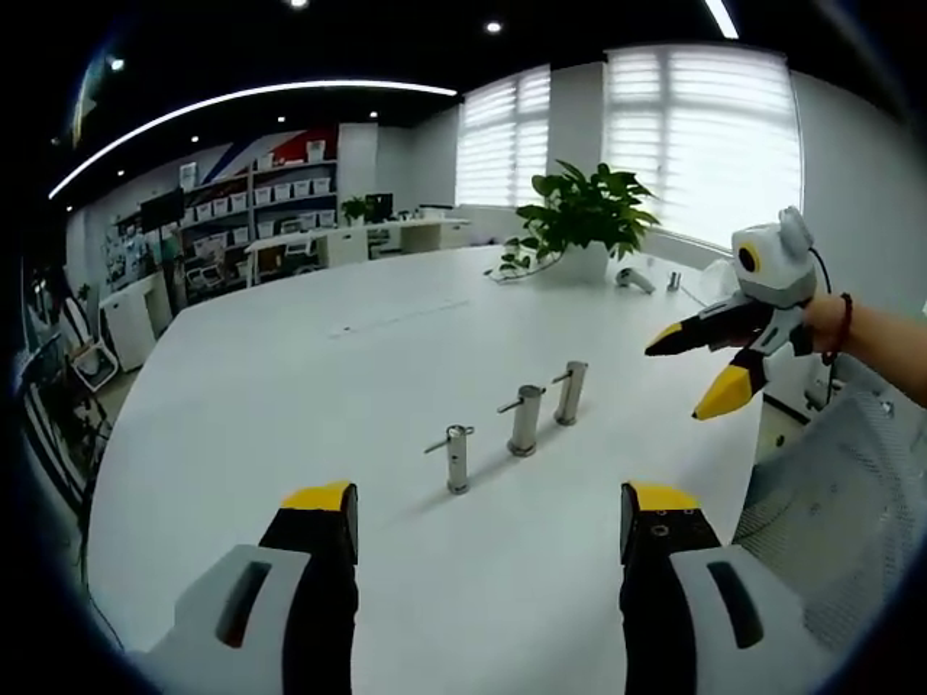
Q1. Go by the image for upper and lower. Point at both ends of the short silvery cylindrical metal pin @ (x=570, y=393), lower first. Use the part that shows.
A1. (x=563, y=425) and (x=577, y=361)

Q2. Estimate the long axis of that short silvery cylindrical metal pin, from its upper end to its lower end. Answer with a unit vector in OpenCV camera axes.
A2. [-0.02, 0.92, 0.39]

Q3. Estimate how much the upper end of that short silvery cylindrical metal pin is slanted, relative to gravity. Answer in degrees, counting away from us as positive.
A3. 4

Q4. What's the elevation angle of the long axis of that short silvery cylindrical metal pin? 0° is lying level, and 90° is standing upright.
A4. 86°.

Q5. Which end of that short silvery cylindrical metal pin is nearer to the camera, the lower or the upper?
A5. The upper end.

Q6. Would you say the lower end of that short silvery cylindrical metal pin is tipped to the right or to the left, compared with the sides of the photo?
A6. To the left.

